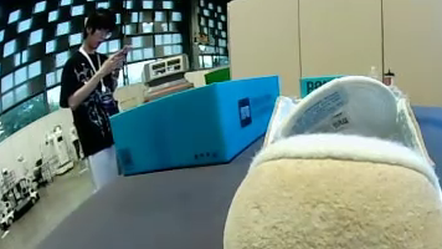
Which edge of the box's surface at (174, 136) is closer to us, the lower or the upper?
upper

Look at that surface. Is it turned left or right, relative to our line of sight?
left

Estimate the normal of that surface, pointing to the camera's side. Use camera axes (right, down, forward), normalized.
x=-0.45, y=0.23, z=-0.86

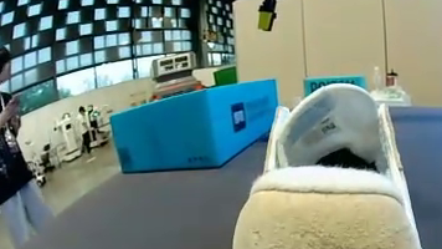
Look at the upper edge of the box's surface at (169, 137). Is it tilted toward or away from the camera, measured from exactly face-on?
toward

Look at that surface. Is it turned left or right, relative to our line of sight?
left

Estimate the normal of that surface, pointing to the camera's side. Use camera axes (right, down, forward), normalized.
x=-0.48, y=0.24, z=-0.84

